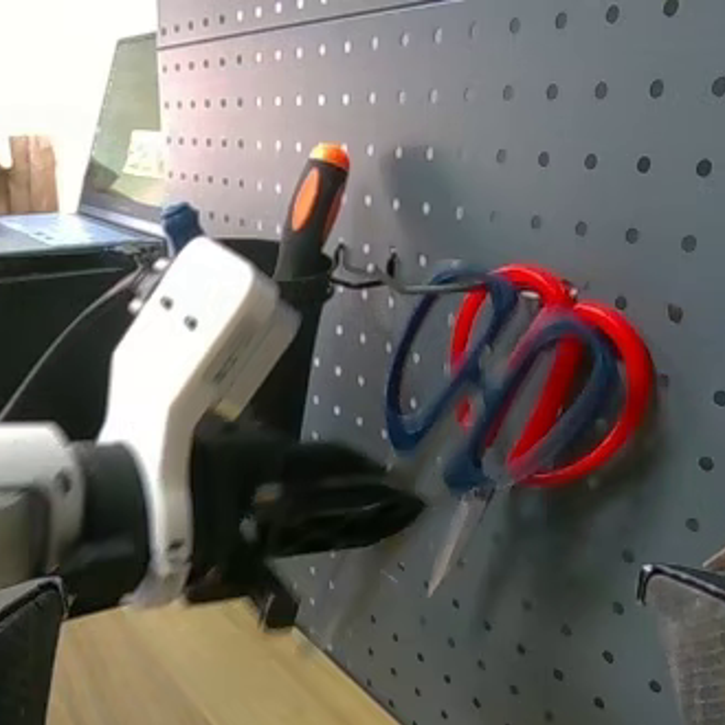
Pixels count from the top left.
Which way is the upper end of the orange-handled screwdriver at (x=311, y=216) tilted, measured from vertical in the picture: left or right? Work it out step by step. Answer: Ends: upper (x=334, y=144); lower (x=290, y=284)
Result: Right
